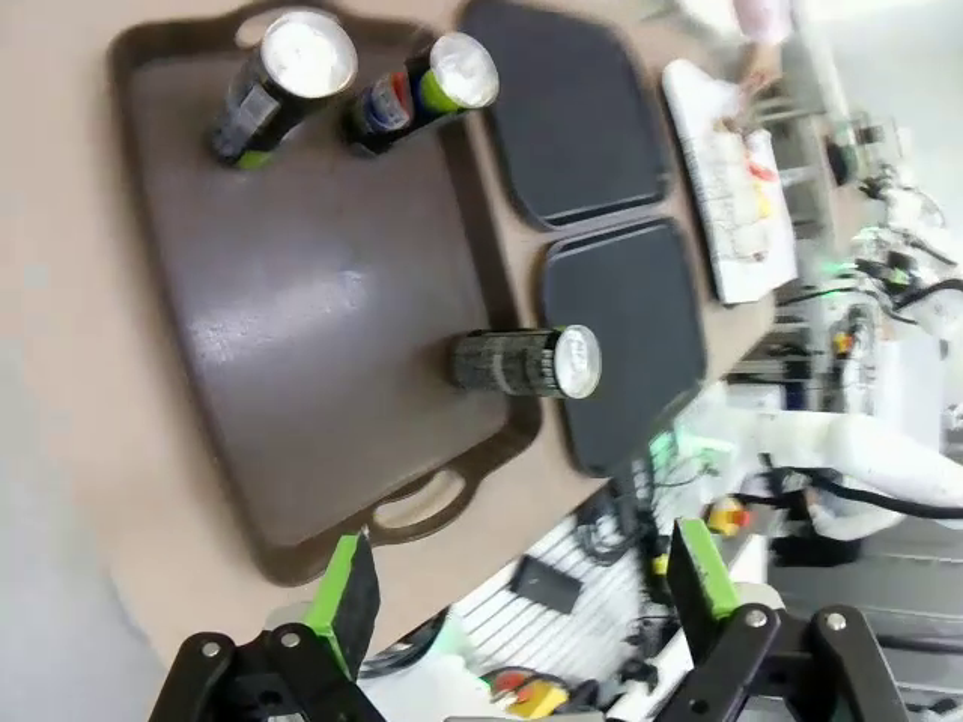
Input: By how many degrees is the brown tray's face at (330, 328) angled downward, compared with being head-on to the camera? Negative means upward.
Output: -3
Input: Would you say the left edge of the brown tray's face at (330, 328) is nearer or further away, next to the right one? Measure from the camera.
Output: Nearer
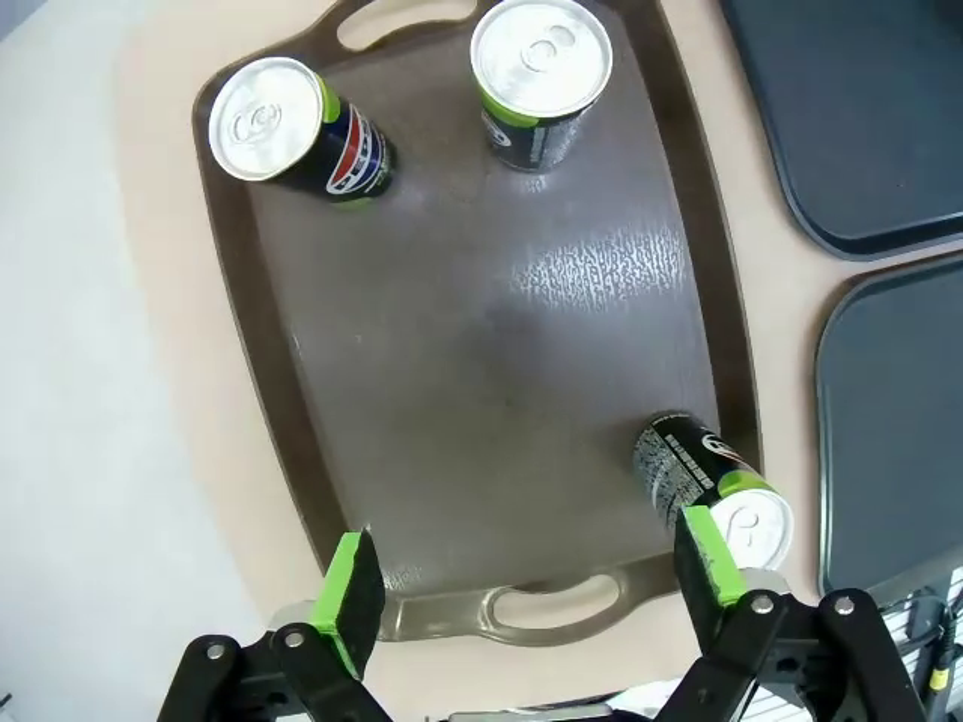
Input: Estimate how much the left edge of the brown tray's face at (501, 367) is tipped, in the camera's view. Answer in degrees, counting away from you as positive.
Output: 3
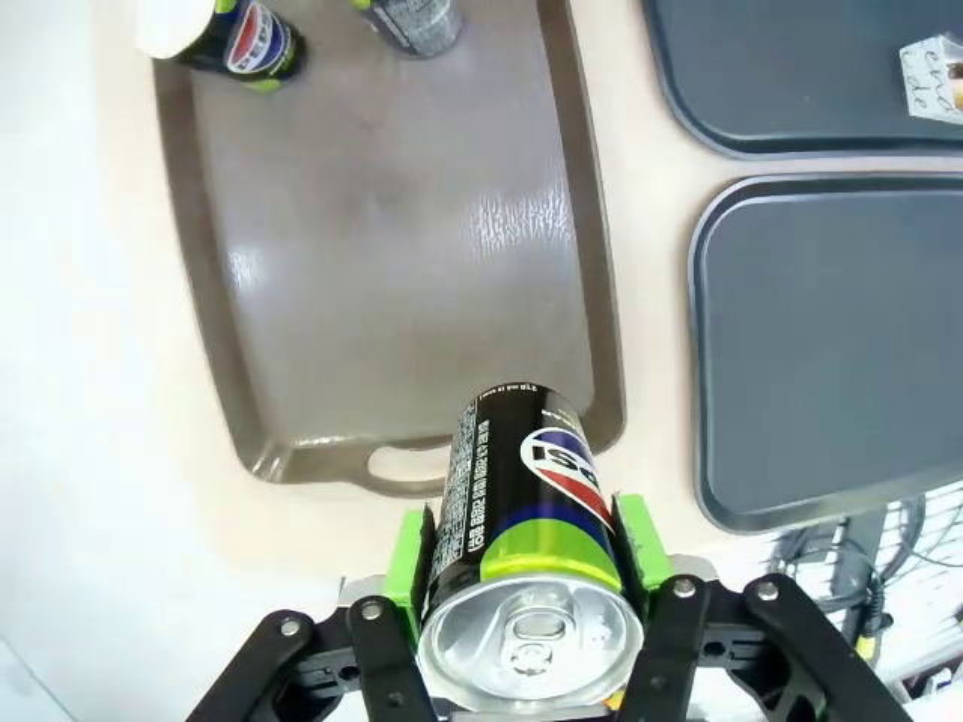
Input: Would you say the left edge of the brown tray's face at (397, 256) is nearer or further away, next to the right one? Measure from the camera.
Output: Further away
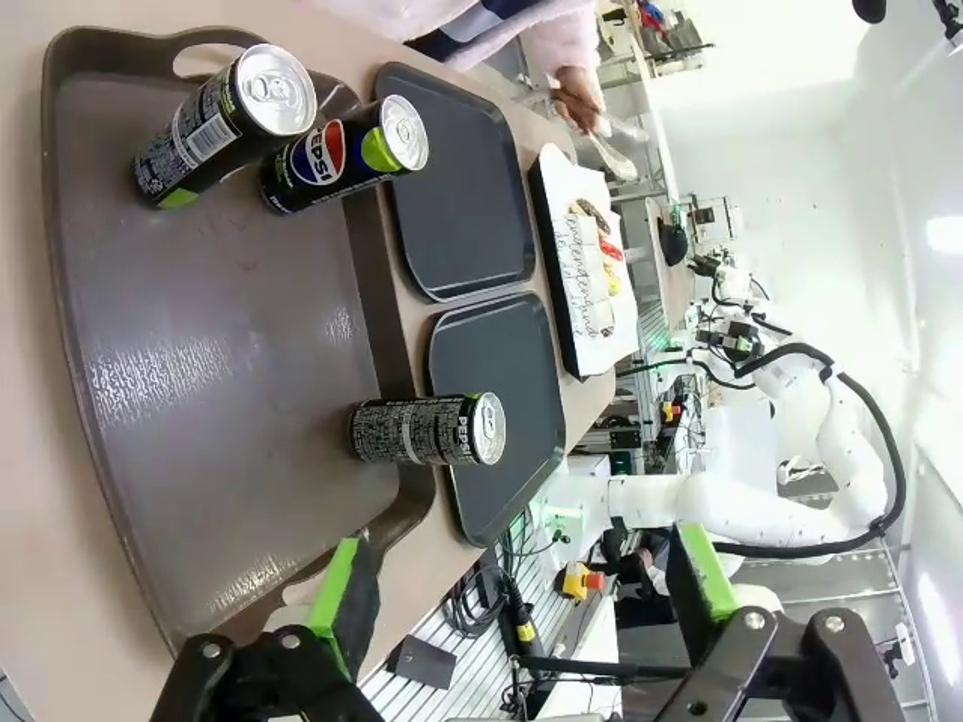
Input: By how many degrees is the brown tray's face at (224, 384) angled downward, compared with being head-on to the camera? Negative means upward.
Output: -5
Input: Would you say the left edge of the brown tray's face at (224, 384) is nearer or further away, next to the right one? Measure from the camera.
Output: Nearer
